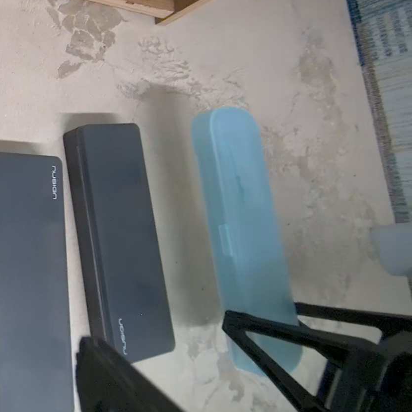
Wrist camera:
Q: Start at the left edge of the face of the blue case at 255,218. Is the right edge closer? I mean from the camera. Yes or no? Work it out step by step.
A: Normal (right, down, forward): (0.79, -0.10, -0.61)
Result: no
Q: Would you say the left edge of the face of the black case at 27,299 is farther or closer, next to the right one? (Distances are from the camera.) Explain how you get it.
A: Normal (right, down, forward): (0.83, -0.08, -0.56)
Result: closer
